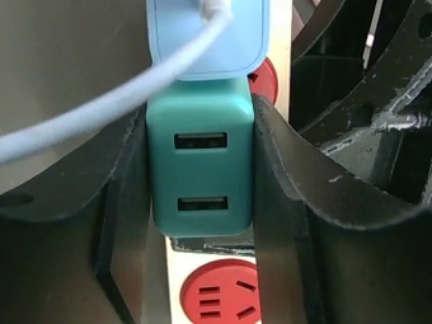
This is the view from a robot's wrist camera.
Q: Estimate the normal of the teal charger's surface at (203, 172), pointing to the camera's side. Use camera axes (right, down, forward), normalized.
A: [0.05, 0.55, -0.83]
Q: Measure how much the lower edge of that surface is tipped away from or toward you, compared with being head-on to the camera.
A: 34° away
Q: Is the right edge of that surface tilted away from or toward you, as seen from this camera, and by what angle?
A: 2° away
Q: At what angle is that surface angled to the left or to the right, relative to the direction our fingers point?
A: 3° right
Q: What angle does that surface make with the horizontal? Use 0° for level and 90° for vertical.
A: 40°
